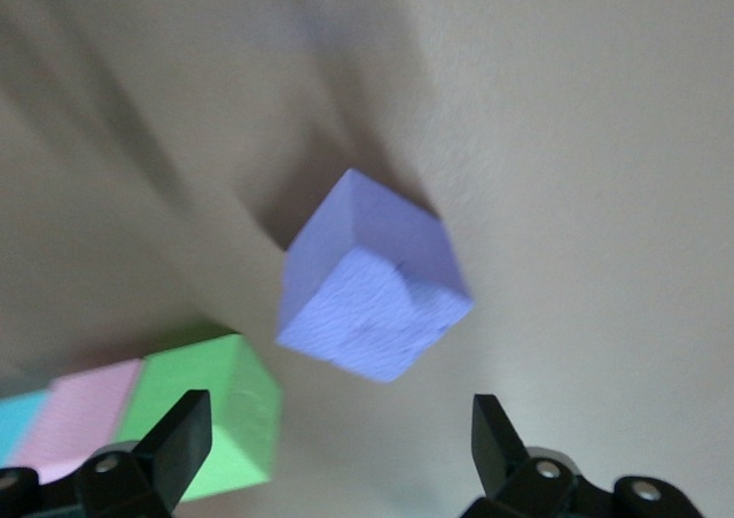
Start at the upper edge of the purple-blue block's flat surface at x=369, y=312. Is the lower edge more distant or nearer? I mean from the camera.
more distant

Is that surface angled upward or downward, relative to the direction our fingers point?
down

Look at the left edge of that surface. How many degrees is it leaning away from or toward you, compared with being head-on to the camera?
8° toward

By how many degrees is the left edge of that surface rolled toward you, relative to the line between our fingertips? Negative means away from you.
5

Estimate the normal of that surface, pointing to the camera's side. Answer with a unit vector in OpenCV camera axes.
[0.09, 0.61, -0.79]

